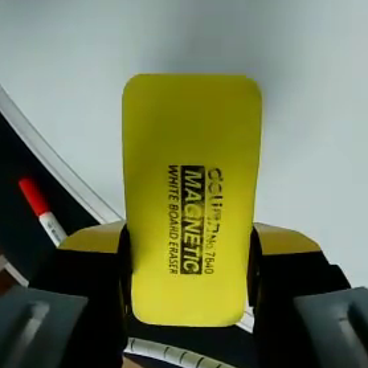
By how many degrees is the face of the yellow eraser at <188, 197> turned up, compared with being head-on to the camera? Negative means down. -17
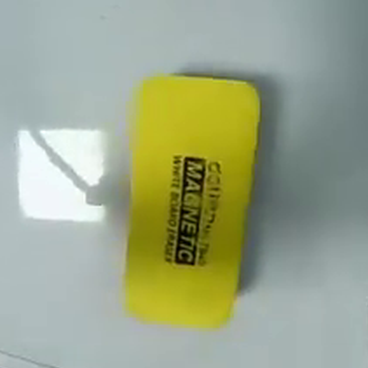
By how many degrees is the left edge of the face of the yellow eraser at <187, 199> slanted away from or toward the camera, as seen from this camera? Away by 4 degrees.
